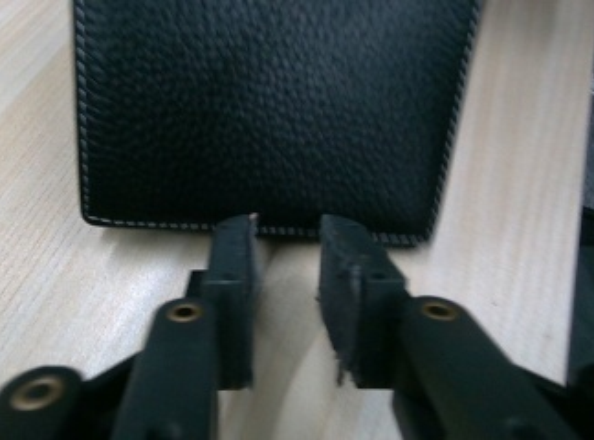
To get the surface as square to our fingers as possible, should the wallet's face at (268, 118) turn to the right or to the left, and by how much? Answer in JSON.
{"turn": "left", "degrees": 1}
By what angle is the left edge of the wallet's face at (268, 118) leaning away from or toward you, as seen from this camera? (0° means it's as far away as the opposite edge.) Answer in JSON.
{"direction": "toward", "degrees": 3}
